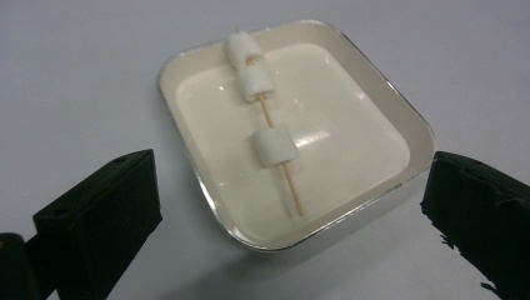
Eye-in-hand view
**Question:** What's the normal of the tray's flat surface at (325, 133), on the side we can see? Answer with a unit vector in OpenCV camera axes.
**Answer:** x=0.11, y=-0.47, z=-0.87

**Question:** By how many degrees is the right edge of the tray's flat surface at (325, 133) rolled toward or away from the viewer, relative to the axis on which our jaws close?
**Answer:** Away by 6 degrees.

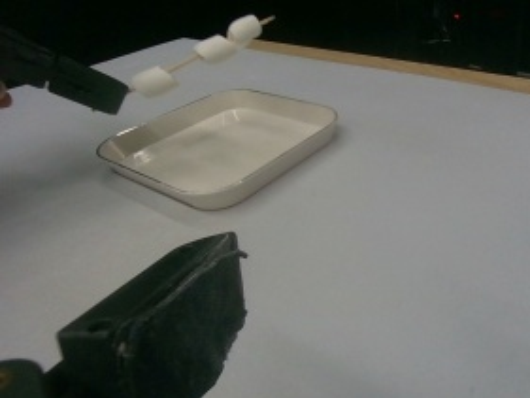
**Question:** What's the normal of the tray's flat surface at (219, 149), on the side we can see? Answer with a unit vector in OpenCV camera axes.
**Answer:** x=-0.22, y=-0.80, z=-0.55

